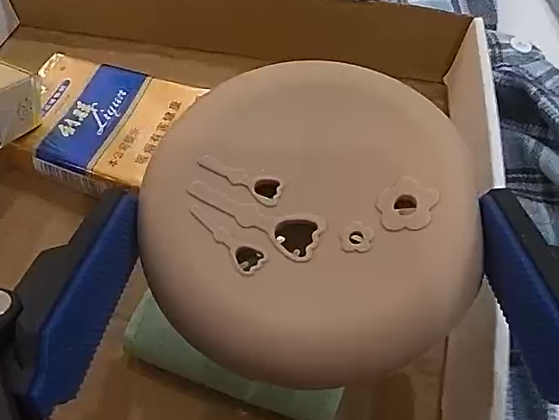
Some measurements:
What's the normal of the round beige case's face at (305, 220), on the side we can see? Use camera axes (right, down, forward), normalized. x=-0.13, y=-0.37, z=-0.92
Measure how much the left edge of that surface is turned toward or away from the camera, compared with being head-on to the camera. away from the camera by 5 degrees
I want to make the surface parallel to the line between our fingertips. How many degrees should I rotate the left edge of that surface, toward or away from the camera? turn it toward the camera by 5 degrees
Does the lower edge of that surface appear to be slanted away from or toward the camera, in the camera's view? toward the camera
